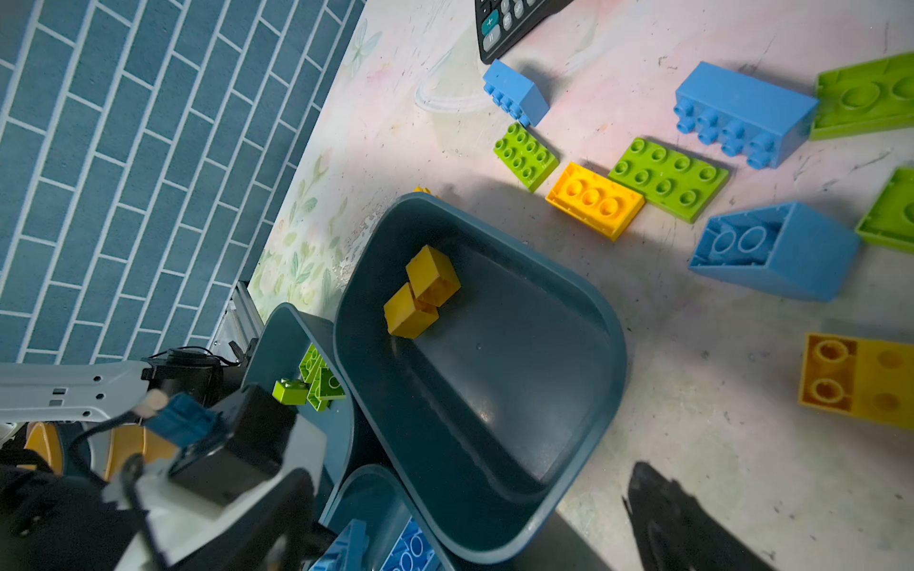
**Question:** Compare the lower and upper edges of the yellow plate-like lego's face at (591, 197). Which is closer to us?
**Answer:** The lower edge.

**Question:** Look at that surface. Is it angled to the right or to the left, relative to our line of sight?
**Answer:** To the left.

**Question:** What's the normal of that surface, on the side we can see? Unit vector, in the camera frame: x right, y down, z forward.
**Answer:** x=-0.69, y=-0.19, z=-0.70

